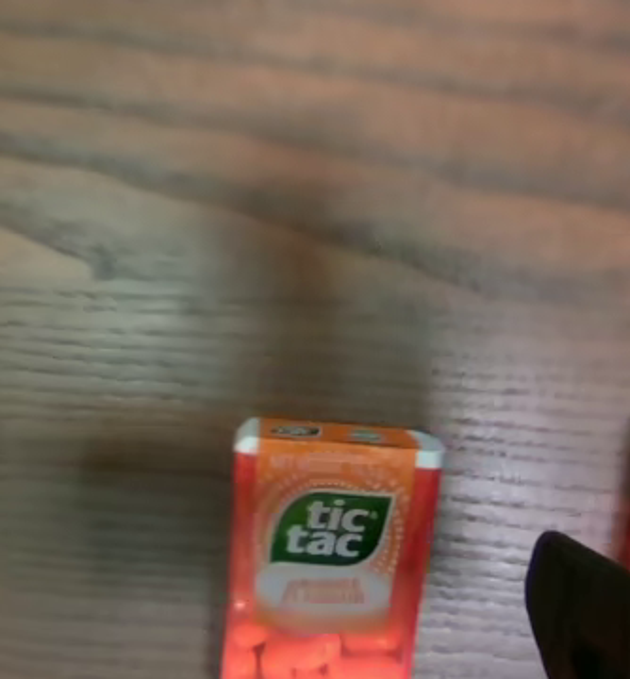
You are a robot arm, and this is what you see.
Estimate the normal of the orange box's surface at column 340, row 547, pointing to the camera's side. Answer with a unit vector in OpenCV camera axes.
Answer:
x=0.11, y=0.17, z=-0.98
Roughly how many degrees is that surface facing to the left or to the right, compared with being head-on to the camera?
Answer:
9 deg to the right
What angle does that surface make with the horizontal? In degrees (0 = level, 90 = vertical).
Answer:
3 deg
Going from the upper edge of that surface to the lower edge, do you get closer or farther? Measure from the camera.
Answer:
farther
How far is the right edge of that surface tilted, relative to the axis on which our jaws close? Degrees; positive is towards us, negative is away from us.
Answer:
-3
